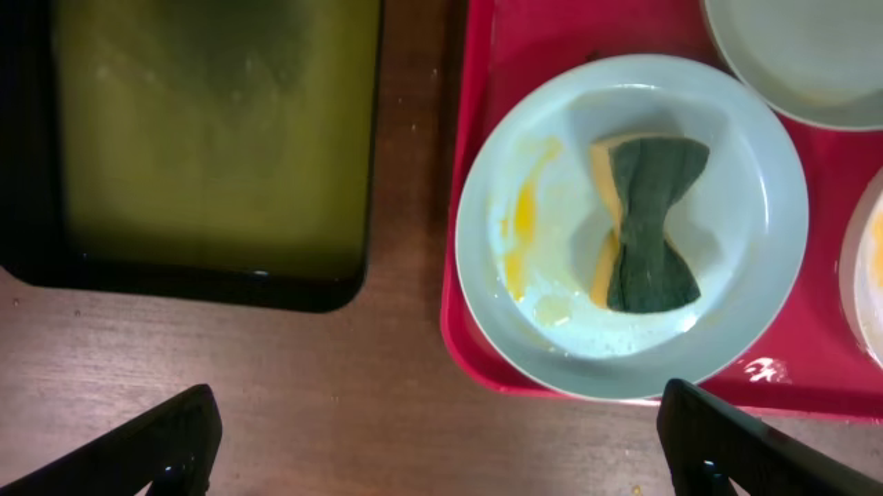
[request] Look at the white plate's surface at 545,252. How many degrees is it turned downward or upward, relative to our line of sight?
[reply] 12° down
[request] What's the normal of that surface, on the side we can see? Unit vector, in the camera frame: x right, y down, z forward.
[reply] (-0.02, 0.19, -0.98)
